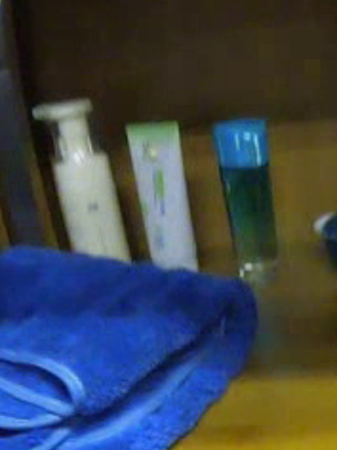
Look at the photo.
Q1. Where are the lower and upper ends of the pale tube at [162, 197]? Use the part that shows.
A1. [175, 273] and [151, 121]

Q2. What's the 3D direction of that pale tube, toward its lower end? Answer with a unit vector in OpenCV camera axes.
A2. x=0.16, y=0.97, z=0.19

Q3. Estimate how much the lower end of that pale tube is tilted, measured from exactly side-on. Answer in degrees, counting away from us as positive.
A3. 8

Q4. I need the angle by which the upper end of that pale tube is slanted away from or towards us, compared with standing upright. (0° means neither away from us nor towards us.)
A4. 7° away from us

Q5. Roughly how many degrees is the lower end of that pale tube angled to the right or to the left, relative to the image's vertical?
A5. 9° to the right

